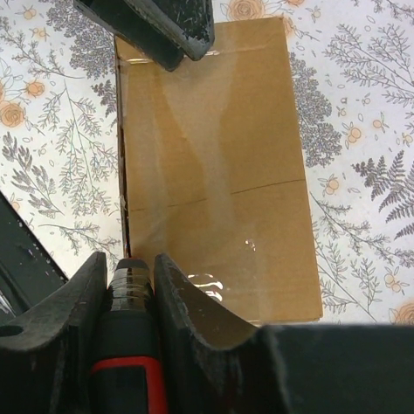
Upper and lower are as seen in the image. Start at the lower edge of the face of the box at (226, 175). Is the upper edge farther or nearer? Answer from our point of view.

Farther

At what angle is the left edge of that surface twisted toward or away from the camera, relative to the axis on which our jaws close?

5° away from the camera

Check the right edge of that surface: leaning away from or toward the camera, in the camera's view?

Away from the camera

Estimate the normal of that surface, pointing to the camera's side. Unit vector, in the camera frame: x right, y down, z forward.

x=0.10, y=-0.19, z=-0.98

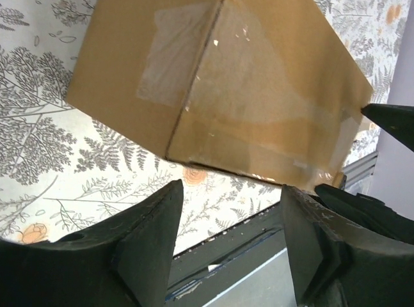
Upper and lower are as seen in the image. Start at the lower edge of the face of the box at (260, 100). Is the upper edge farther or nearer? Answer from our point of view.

Nearer

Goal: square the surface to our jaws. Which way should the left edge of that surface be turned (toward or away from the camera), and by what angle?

Turn it 43° away from the camera

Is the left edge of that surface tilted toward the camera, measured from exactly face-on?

Yes

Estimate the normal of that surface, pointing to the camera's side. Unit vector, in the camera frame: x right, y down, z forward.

x=0.61, y=0.28, z=-0.75

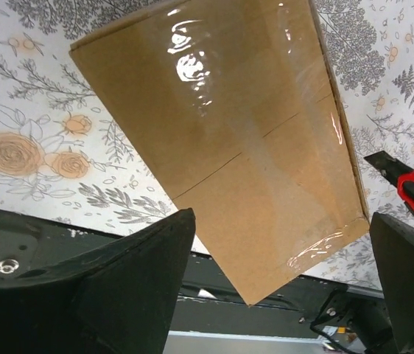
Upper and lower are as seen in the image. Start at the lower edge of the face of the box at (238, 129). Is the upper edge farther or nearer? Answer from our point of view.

Nearer

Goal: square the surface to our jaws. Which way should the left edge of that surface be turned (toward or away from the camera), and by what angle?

Turn it 23° away from the camera

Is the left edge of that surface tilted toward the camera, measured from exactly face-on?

Yes

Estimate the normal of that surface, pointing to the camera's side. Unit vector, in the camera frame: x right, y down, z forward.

x=0.19, y=0.42, z=-0.89

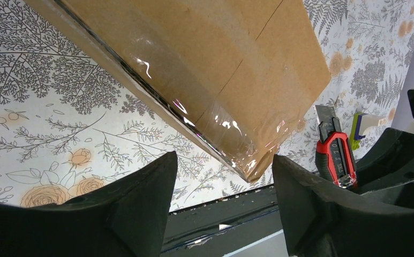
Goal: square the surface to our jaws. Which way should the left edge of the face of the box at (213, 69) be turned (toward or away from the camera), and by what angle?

Turn it 34° away from the camera

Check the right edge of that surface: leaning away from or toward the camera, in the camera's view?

Away from the camera

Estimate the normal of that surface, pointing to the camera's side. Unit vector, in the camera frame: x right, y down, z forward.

x=0.49, y=0.28, z=-0.83

